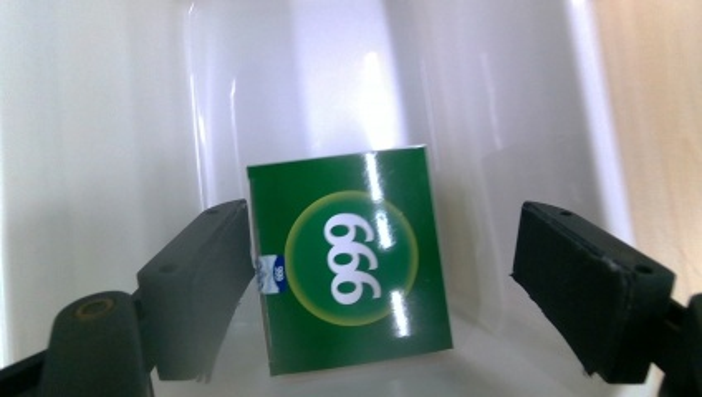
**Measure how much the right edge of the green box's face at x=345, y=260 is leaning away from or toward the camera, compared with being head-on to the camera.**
Away by 1 degree

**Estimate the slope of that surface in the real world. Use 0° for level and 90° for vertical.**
1 degree

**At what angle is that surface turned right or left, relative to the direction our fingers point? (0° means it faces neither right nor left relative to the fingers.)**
Right by 1 degree

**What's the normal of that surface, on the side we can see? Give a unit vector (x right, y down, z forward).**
[0.03, -0.07, -1.00]

